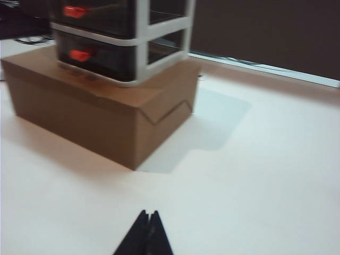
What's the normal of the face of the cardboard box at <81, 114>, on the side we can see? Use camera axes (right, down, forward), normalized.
[-0.46, 0.43, -0.78]
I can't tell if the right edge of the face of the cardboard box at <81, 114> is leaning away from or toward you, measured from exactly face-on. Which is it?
toward
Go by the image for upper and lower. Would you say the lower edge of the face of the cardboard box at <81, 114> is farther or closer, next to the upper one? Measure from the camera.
farther
